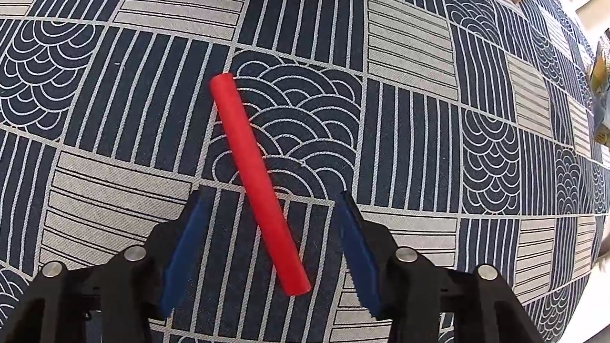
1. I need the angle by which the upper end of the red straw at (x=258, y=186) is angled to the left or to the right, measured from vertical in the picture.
21 degrees left
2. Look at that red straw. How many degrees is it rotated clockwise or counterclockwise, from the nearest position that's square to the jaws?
24 degrees CCW
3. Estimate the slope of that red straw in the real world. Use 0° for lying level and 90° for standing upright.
0 degrees
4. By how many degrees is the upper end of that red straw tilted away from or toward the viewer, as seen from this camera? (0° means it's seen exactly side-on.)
3 degrees away
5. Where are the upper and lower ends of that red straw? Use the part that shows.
(x=217, y=75) and (x=301, y=294)
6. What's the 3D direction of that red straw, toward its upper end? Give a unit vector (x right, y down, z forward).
[-0.38, -0.93, 0.04]
